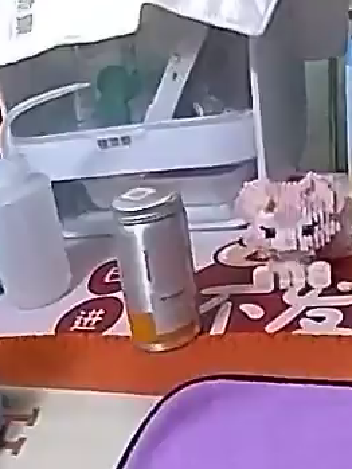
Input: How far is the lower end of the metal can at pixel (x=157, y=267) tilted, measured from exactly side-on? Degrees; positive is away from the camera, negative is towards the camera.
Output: 20
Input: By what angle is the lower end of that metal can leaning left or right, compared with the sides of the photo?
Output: 8° right
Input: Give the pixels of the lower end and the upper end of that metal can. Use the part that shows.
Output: (x=169, y=349) and (x=147, y=184)
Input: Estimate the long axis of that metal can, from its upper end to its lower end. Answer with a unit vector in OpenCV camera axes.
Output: [0.14, 0.94, 0.31]
